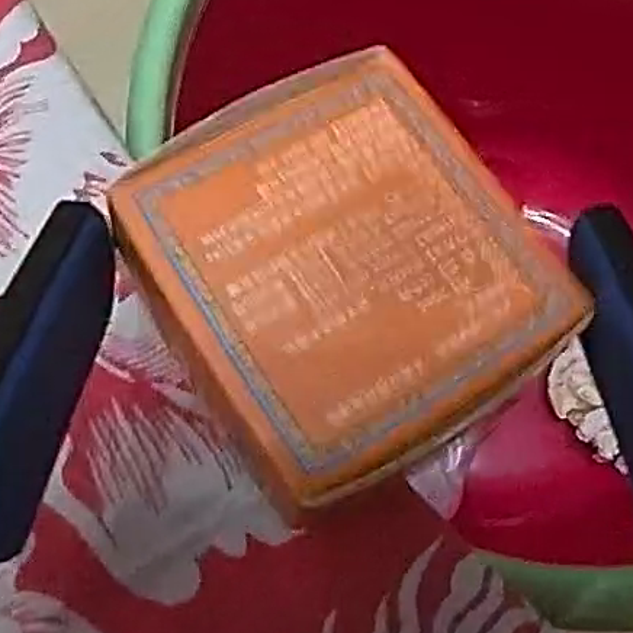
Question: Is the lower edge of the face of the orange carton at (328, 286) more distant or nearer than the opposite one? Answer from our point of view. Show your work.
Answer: Normal (right, down, forward): (0.01, -0.31, -0.95)
Result: Nearer

